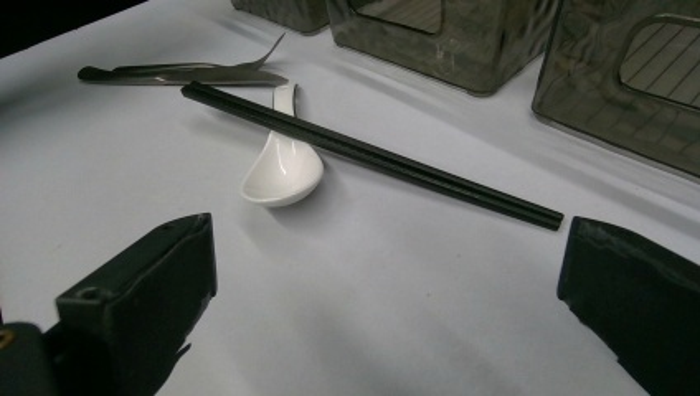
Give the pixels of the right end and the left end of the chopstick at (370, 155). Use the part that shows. (559, 226) and (182, 86)
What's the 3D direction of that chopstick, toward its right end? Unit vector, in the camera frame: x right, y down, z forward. (0.85, 0.37, -0.37)
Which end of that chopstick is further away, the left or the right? Left.
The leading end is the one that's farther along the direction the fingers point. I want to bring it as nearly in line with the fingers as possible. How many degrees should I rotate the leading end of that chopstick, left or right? Turn it 61° right.
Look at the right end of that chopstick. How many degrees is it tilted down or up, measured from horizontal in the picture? 20° down.
